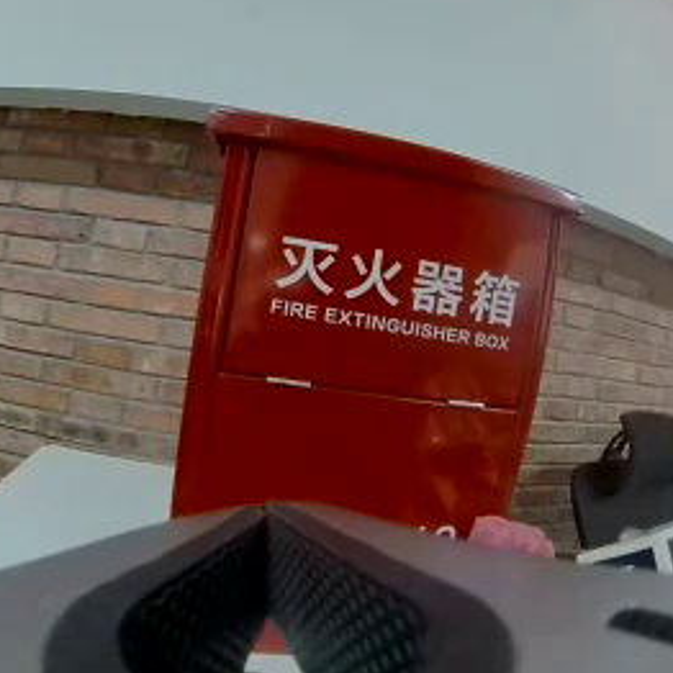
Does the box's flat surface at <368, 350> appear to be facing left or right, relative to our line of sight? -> Right
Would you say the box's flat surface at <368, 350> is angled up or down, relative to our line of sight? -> Down
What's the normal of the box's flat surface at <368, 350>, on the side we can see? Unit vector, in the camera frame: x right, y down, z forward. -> x=0.20, y=0.12, z=-0.97
